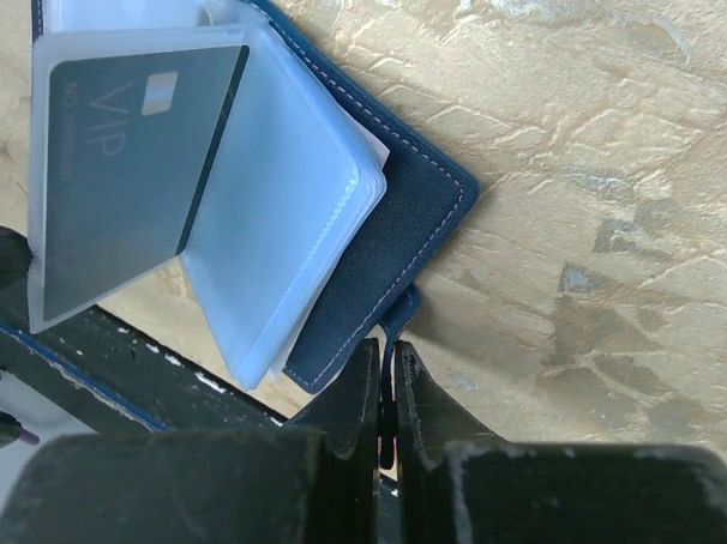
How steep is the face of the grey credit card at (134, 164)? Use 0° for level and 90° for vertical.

86°

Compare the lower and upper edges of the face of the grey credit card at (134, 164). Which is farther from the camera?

the lower edge

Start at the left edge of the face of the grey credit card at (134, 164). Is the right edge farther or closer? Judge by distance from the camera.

farther

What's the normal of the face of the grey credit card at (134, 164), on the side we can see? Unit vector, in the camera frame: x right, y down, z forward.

(0.74, 0.65, -0.16)

